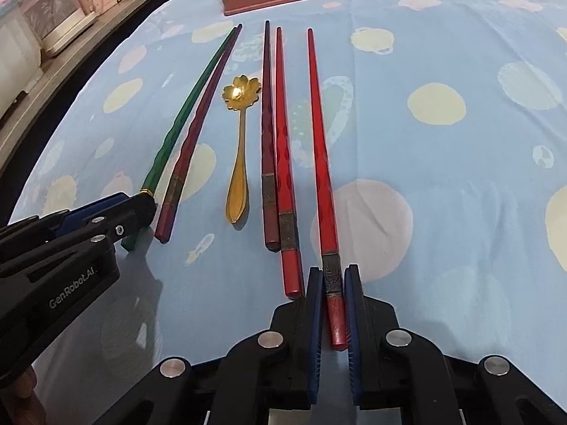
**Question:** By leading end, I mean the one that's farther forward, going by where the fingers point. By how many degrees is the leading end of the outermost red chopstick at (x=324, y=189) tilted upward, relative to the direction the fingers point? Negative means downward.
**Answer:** 41

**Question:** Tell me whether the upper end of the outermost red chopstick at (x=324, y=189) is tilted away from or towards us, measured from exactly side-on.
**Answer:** Away.

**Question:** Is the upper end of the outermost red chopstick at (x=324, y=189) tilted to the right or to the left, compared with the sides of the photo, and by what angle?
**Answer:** Left by 5°.

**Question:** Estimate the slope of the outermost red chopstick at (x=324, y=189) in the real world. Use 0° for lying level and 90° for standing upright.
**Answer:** 1°.

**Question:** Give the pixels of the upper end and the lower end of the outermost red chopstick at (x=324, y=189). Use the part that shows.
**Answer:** (x=309, y=28) and (x=340, y=350)

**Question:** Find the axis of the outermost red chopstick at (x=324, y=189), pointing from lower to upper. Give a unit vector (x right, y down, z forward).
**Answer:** x=-0.01, y=-0.84, z=0.54

